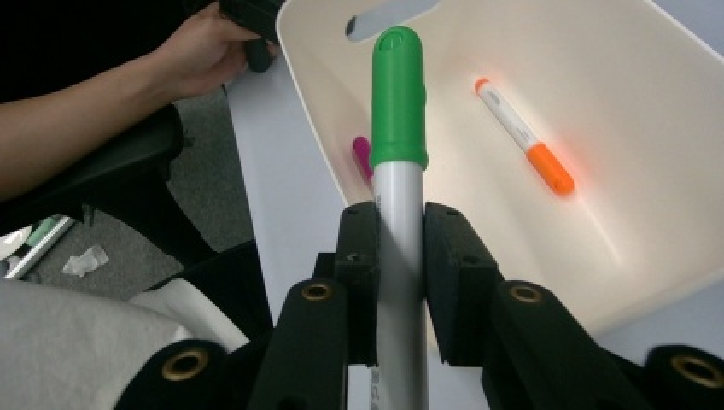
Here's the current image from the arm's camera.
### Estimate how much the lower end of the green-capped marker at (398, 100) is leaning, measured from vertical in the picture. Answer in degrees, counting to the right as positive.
1

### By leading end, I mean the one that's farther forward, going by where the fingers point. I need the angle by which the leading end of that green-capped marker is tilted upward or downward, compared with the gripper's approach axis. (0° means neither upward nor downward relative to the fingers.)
59° upward

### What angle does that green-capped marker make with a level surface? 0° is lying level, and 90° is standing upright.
8°

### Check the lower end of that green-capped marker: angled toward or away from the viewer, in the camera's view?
Toward the viewer

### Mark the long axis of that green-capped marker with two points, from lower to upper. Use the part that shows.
(399, 168) and (398, 26)

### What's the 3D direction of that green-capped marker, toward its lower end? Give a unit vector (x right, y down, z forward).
[-0.02, 0.97, -0.24]

